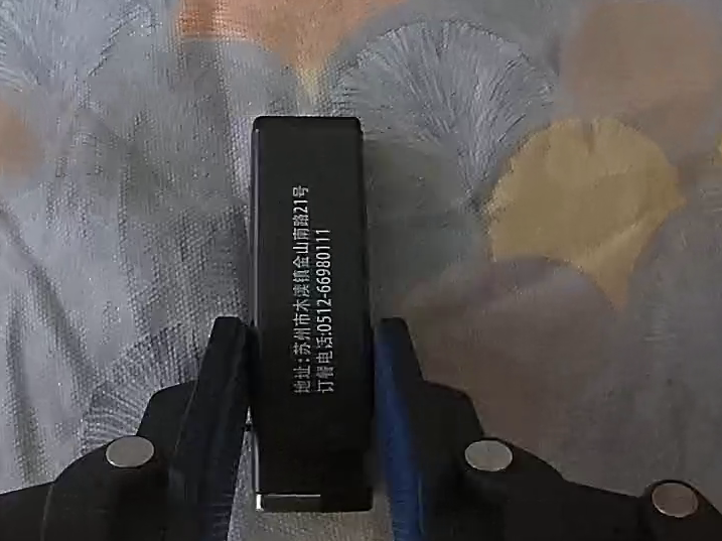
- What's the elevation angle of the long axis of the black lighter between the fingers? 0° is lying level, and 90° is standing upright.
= 1°.
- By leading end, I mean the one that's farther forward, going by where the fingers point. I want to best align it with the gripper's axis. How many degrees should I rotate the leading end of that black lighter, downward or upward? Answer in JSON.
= {"turn": "down", "degrees": 58}
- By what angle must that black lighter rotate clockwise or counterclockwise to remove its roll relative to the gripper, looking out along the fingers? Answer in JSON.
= {"turn": "CW", "degrees": 1}
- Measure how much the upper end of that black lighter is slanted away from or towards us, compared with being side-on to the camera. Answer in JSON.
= {"direction": "away", "degrees": 5}
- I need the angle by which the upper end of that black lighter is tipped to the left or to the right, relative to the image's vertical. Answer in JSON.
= {"direction": "left", "degrees": 1}
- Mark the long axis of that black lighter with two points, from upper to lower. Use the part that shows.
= 308,115 and 315,513
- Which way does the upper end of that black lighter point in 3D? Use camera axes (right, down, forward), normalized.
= [-0.04, -0.99, 0.14]
